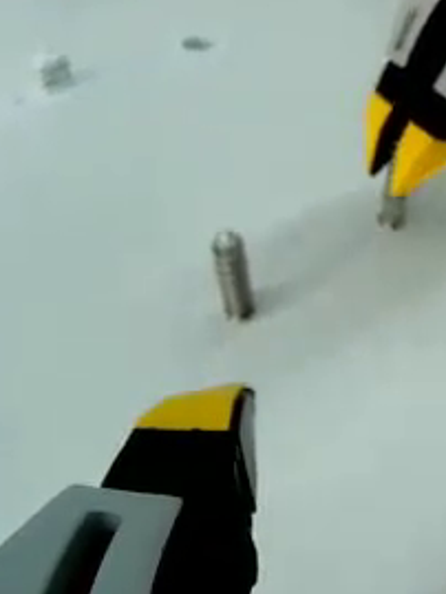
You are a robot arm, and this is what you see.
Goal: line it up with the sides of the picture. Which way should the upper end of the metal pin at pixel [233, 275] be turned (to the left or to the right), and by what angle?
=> Turn it right by 10°.
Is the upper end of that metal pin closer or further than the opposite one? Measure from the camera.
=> Closer.
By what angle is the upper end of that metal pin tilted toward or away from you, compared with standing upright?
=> Away by 2°.
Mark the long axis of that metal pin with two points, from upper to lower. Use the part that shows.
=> [225, 230] and [241, 319]
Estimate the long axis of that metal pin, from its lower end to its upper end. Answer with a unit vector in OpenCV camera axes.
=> x=-0.13, y=-0.62, z=-0.78
